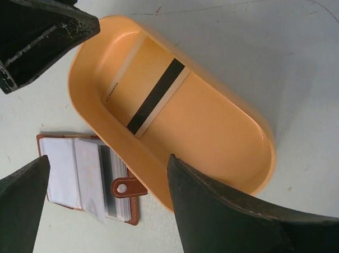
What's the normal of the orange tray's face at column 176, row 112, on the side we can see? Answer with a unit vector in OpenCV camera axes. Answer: (-0.36, 0.16, -0.92)
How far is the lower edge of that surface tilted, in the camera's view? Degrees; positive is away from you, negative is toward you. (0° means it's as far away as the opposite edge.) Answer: 7
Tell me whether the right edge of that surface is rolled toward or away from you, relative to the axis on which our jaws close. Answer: Toward me
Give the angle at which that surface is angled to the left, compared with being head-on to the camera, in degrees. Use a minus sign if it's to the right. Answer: 20
